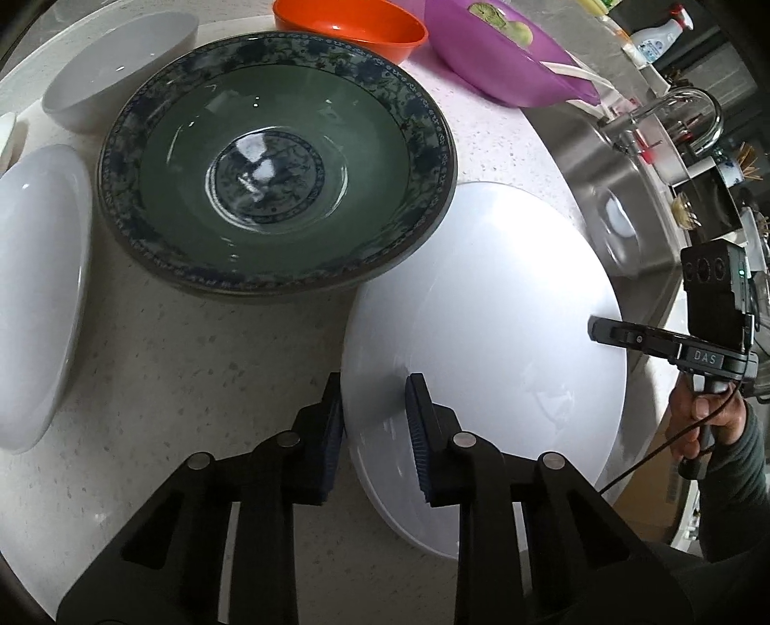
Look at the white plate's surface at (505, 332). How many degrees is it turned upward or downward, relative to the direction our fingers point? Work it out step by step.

Normal (right, down, forward): (0.34, -0.13, -0.93)
Fingers: (-0.04, -0.28, 0.96)
Result: up by 24 degrees

